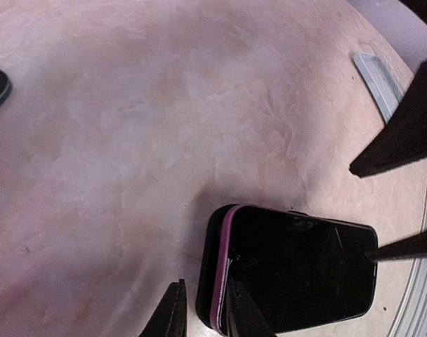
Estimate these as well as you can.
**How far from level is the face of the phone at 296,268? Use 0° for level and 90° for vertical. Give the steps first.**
Normal (right, down, forward): [0.35, -0.24, -0.91]
Up: [0.31, -0.28, -0.91]
Result: 3 deg

